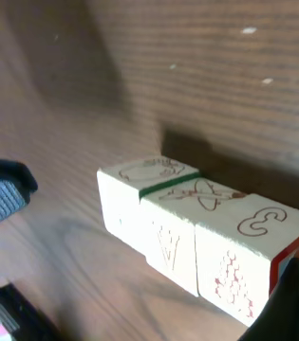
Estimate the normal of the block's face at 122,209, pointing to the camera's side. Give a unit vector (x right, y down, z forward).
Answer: x=-0.84, y=0.22, z=-0.50
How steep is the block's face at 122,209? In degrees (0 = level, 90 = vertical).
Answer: 3 degrees
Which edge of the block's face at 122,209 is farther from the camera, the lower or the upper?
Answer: Lower
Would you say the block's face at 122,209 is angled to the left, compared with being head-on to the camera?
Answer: Yes
